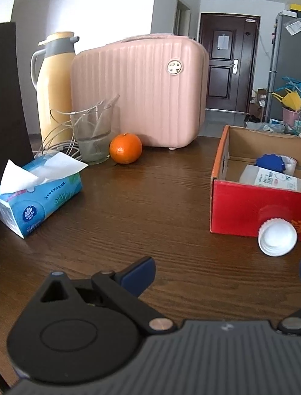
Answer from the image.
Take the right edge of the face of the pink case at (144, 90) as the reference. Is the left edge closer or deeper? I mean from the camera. deeper
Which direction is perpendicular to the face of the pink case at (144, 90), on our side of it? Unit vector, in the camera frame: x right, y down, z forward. x=-0.31, y=0.55, z=-0.77
